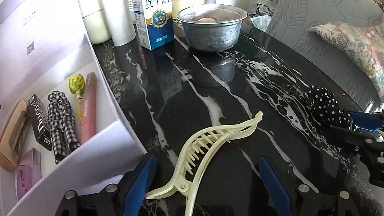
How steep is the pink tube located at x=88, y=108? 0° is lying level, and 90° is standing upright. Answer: 0 deg
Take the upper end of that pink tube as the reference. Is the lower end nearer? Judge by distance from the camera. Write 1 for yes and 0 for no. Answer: 1
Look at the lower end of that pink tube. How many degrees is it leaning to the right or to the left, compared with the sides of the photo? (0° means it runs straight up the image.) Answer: to the left by 3 deg
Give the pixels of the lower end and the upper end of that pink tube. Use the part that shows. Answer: x=88, y=145 and x=92, y=72
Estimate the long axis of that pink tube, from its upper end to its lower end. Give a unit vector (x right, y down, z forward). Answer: x=0.40, y=0.69, z=-0.60
